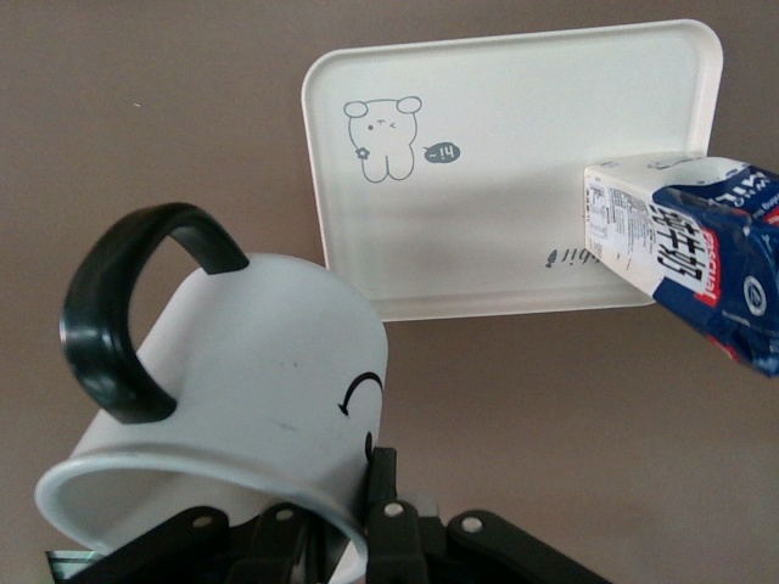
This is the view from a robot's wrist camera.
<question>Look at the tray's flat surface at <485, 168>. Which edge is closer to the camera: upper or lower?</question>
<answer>the upper edge</answer>
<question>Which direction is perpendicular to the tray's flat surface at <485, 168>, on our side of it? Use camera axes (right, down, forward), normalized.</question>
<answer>(-0.03, 0.38, -0.92)</answer>
